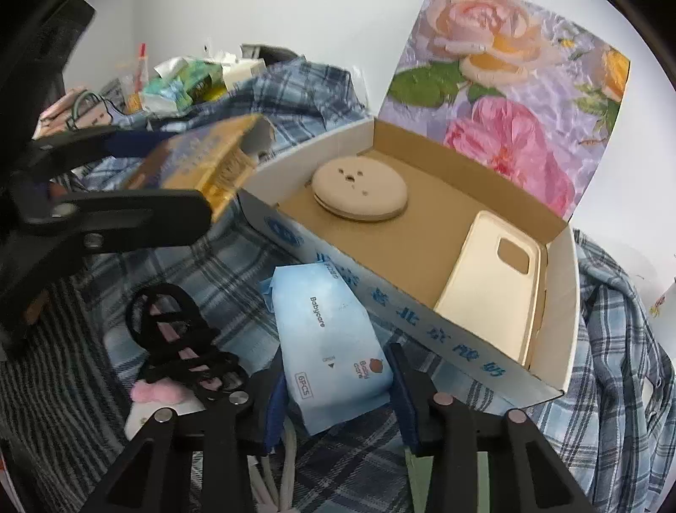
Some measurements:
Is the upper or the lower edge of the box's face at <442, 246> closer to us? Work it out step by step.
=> Normal (right, down, forward): x=0.05, y=-0.64, z=-0.77
Result: lower
